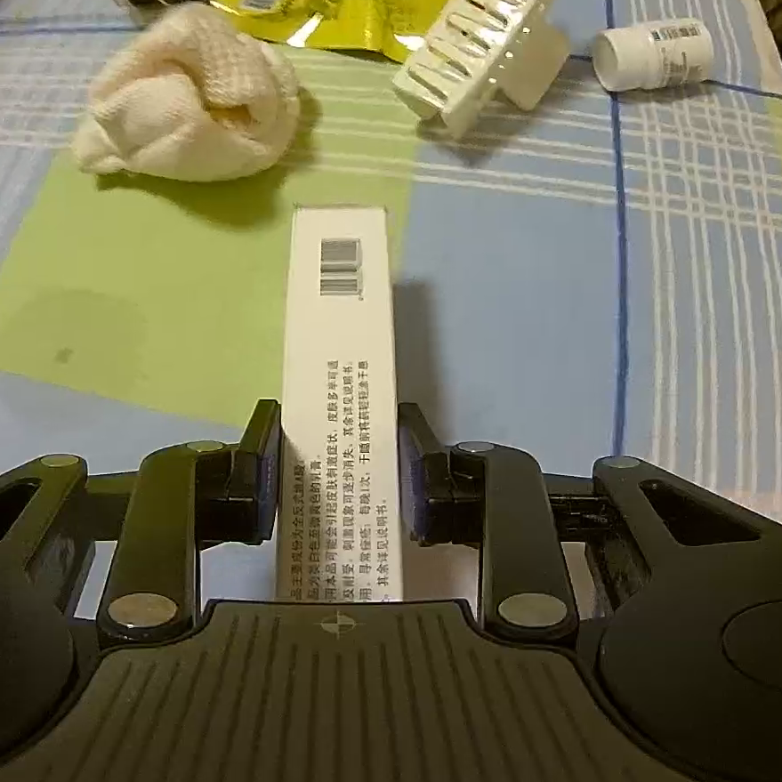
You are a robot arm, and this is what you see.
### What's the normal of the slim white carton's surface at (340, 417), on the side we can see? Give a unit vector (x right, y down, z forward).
(0.02, -0.47, -0.88)

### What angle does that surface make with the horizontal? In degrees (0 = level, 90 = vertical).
11°

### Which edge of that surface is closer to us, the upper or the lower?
Lower

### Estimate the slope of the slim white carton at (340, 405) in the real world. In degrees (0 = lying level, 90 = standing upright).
10°

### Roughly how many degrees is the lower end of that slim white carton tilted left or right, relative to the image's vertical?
0°

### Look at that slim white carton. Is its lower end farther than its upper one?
No

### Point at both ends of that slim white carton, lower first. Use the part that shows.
(339, 602) and (341, 207)

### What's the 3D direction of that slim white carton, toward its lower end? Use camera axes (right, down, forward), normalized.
(0.04, 0.88, -0.47)

